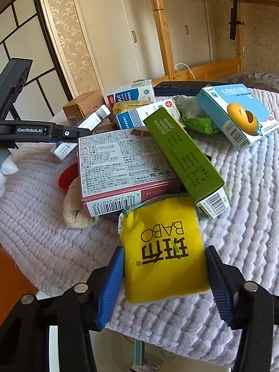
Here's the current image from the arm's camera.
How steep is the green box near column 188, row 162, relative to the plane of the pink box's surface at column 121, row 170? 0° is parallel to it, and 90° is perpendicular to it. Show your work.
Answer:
Ends: upper column 151, row 113; lower column 222, row 212
Axis, lower to upper (right, down, forward): x=-0.36, y=-0.75, z=0.55
Other normal: x=0.01, y=-0.69, z=-0.72
Result: 7 degrees
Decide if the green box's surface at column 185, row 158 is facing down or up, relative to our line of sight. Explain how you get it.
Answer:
Normal (right, down, forward): x=-0.53, y=-0.35, z=-0.78
Result: Up
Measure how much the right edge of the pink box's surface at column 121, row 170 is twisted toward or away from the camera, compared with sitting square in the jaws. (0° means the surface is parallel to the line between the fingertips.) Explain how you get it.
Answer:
Normal (right, down, forward): x=0.01, y=-0.69, z=-0.72
Line between the fingertips: x=0.99, y=0.00, z=-0.14
Result: 7 degrees away from the camera
